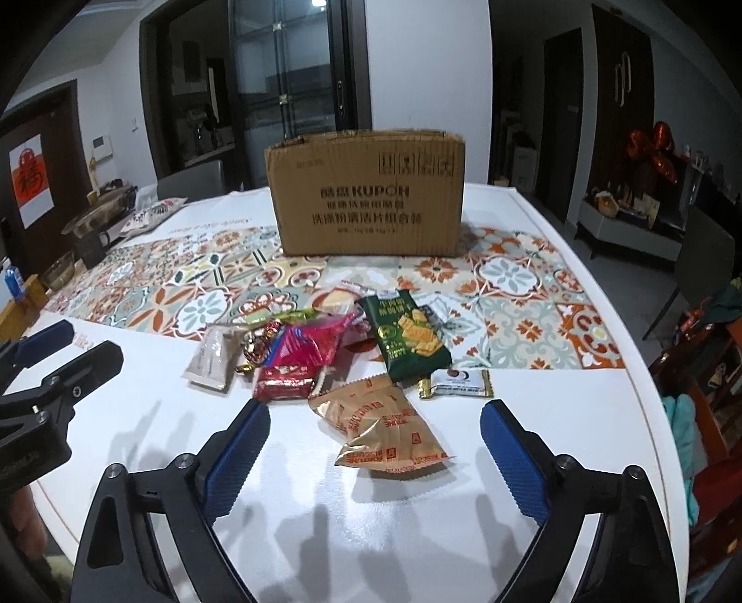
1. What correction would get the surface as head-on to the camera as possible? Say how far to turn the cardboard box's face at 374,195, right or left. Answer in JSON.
{"turn": "right", "degrees": 7}
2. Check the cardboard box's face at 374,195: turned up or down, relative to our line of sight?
down
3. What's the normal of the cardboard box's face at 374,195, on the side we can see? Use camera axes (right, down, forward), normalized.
(-0.12, 0.64, -0.76)
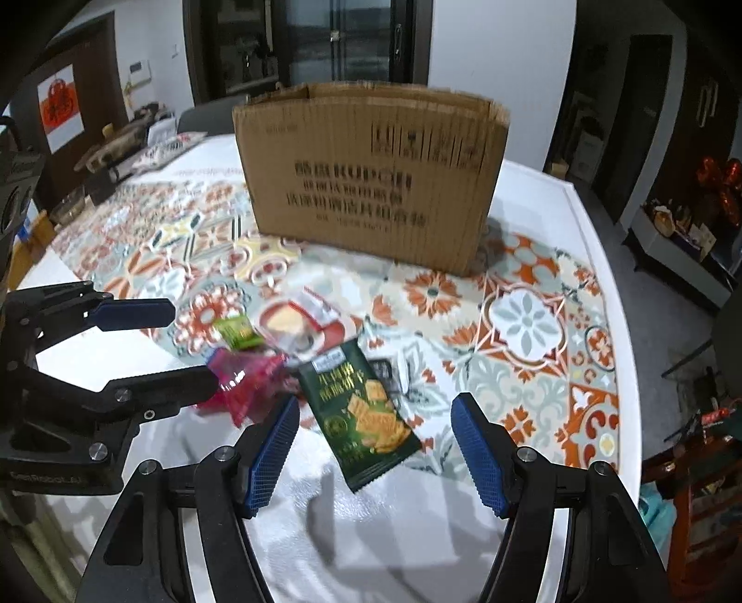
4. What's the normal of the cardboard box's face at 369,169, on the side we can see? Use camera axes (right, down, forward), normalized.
(-0.33, 0.73, -0.59)
